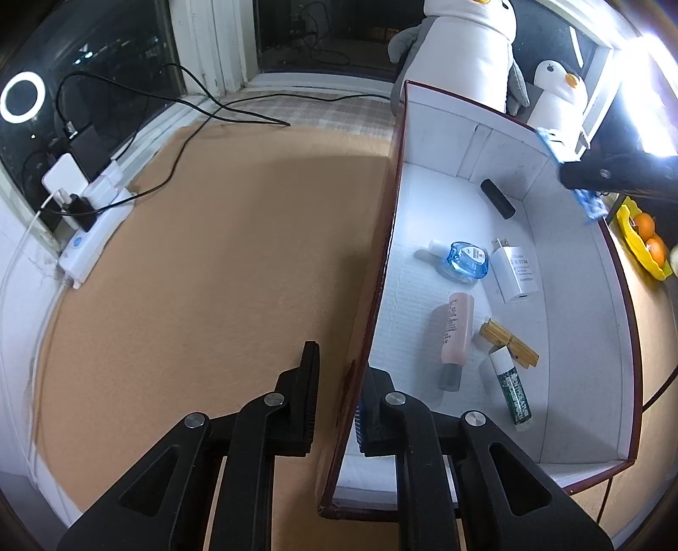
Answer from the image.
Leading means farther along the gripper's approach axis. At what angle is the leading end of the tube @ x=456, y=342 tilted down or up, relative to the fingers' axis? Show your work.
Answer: Ends: upper x=462, y=292; lower x=447, y=391
Axis, lower to upper (right, down, forward): [0.28, -0.87, 0.41]
Fingers: [-0.03, -0.24, 0.97]
Result: 52 degrees up
